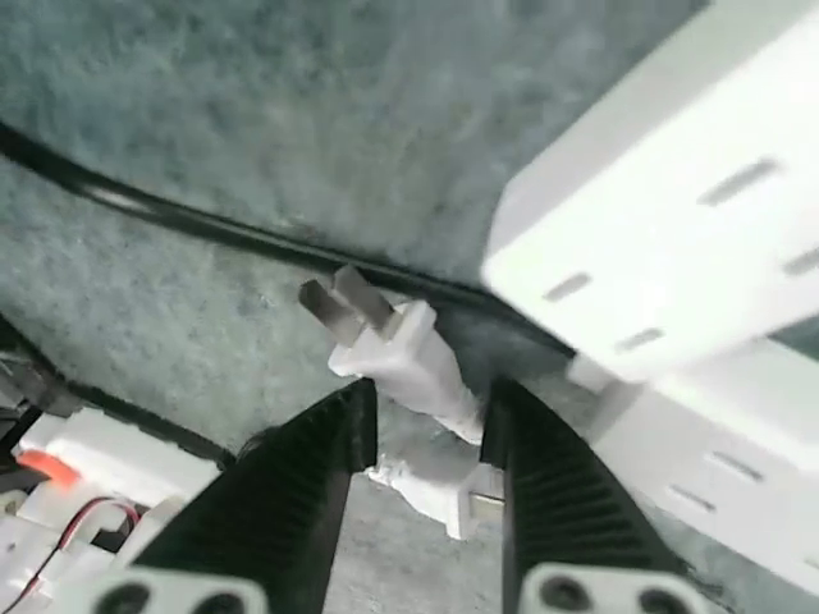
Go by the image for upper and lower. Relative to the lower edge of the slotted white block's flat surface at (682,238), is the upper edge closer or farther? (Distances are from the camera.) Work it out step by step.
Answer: Normal (right, down, forward): [-0.31, 0.69, -0.66]
Result: closer
